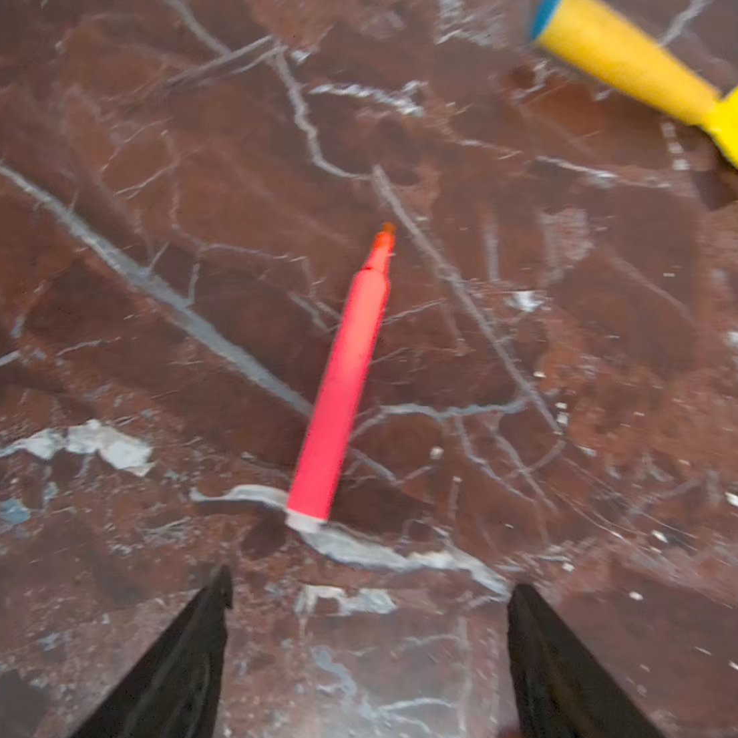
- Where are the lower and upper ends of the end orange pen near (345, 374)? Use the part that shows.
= (301, 531) and (388, 223)
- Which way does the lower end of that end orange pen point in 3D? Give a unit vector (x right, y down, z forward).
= (-0.27, 0.93, -0.24)
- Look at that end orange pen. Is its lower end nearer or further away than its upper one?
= nearer
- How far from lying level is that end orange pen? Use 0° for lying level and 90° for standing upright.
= 0 degrees
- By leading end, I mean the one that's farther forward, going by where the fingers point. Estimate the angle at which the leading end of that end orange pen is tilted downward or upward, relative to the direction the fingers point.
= 47 degrees up
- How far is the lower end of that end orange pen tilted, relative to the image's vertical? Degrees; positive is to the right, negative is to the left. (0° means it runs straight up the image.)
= -16
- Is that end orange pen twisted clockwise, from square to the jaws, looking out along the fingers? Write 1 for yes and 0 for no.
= 1
